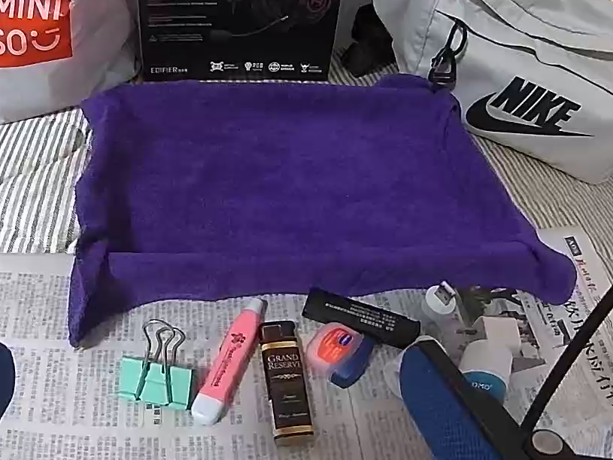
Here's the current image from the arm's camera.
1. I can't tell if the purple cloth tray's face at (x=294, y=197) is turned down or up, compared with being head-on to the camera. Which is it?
up
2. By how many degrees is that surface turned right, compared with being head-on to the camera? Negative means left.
11
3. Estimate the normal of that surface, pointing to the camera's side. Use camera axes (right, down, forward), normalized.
(0.16, -0.65, -0.75)
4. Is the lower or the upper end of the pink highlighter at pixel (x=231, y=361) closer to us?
the lower end
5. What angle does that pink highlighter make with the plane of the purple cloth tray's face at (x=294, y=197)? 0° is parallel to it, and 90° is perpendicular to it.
1°
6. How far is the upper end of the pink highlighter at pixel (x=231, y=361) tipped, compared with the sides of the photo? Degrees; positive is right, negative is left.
23
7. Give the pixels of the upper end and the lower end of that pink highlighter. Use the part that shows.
(x=257, y=297) and (x=203, y=424)
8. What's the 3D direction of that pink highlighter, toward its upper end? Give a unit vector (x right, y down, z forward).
(0.24, -0.70, 0.68)
